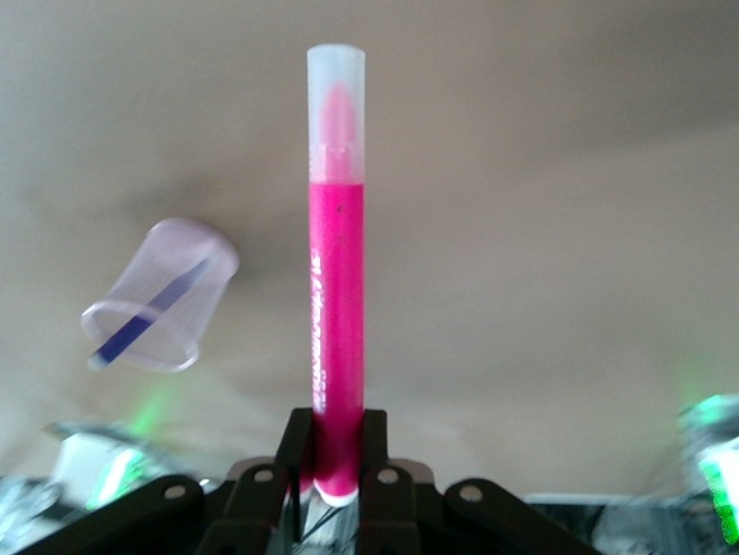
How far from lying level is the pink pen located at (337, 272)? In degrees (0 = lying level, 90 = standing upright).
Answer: 38°
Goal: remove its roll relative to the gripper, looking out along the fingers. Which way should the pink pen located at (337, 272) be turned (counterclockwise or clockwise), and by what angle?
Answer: turn it counterclockwise by 1°
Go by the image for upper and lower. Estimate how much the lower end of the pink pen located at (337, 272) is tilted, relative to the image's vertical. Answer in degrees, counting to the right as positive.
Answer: 0
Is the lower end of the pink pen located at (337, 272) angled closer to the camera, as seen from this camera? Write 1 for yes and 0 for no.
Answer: 0
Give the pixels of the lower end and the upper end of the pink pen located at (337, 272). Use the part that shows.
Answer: (339, 505) and (335, 45)
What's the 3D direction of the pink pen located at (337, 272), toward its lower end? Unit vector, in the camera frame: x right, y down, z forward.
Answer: [0.00, 0.98, 0.17]
